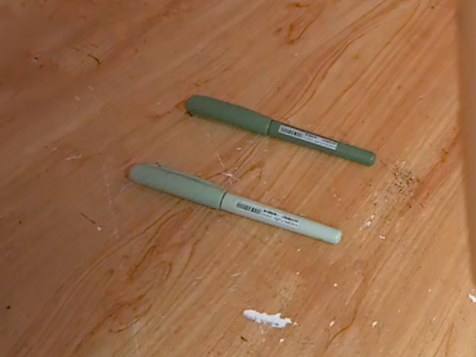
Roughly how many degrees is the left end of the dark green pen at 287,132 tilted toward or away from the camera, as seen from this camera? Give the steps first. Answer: Ends: left 187,101; right 375,160
Axis, right to left (right, down, forward): [-0.94, -0.29, 0.18]
Result: 8° away.
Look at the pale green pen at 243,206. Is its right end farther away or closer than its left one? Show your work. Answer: Ends: right 340,239; left 131,168
Axis, left to right (right, down, forward): [0.91, 0.34, -0.24]
Result: Closer.
